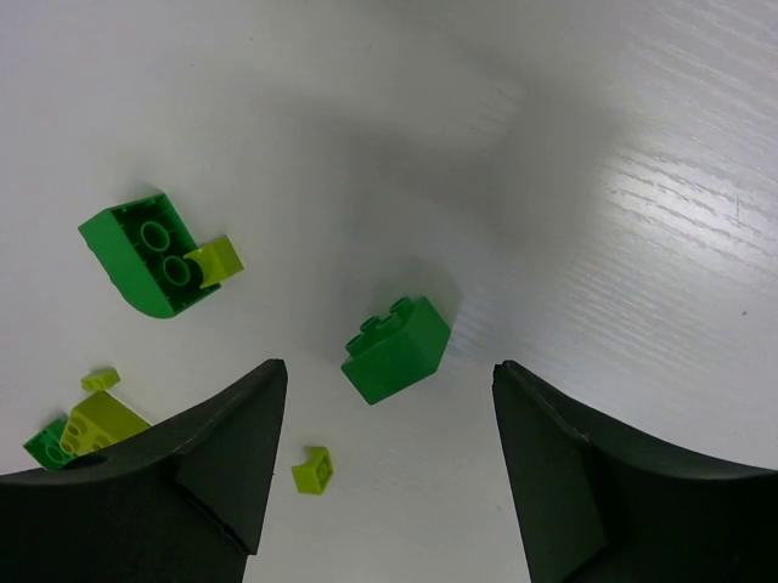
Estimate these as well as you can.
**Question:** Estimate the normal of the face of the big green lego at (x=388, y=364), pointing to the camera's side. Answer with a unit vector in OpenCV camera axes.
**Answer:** [-0.27, 0.35, -0.90]

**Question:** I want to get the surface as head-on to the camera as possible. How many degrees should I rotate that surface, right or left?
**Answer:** Turn it right by 18°

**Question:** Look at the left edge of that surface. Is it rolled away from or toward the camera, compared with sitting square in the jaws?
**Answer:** Away from the camera

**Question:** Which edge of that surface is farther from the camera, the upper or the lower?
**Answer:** The lower edge

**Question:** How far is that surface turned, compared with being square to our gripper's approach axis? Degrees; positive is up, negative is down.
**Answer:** 27

